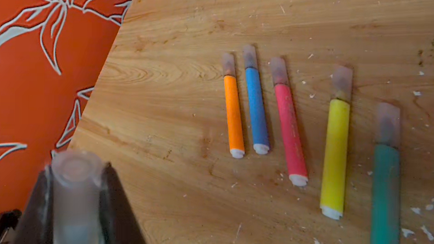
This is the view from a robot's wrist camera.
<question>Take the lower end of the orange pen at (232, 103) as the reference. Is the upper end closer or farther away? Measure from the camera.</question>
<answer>Farther away.</answer>
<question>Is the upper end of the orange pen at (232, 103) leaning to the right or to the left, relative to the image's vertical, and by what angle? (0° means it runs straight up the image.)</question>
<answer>To the left by 5°.</answer>
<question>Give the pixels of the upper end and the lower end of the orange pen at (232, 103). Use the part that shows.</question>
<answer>(228, 53) and (237, 158)</answer>
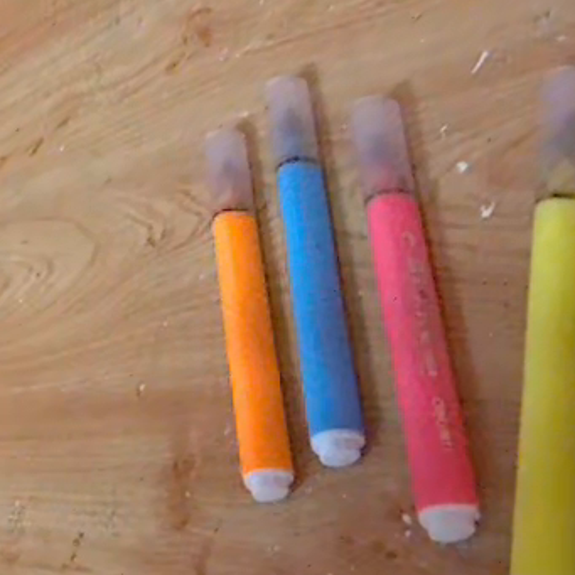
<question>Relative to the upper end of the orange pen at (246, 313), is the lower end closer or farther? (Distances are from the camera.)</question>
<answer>Closer.</answer>
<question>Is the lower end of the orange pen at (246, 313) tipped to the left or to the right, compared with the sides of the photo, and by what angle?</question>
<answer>To the right by 6°.</answer>
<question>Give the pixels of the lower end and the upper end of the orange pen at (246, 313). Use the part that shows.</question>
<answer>(267, 501) and (225, 127)</answer>
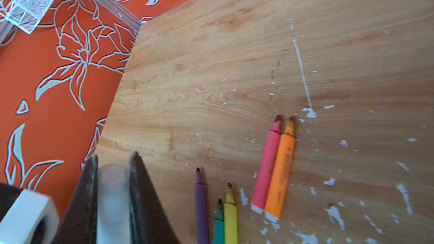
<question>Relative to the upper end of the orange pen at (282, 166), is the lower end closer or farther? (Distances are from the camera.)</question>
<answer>Closer.</answer>
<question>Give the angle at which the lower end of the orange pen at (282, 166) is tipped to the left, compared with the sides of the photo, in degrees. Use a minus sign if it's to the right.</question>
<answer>12</answer>
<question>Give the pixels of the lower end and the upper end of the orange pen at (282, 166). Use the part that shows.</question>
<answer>(270, 220) and (292, 117)</answer>
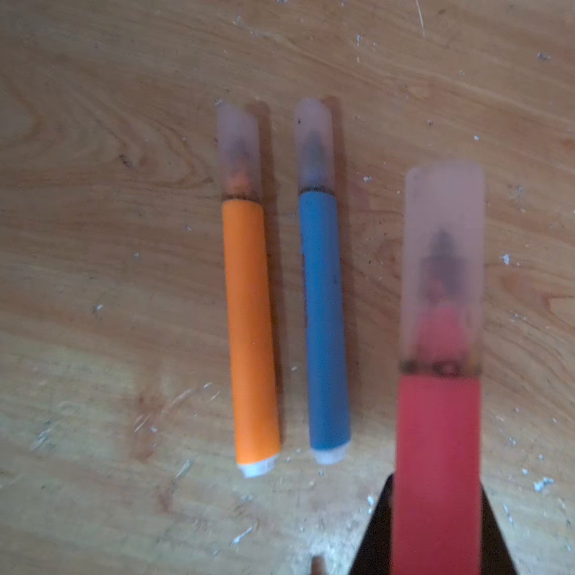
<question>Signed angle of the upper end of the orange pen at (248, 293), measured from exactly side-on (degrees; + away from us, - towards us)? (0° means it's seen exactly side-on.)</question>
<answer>8</answer>
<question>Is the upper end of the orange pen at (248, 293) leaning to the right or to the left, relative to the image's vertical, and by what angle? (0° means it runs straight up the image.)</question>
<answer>To the left by 3°.</answer>
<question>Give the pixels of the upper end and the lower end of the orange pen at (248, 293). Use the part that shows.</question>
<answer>(237, 105) and (258, 475)</answer>
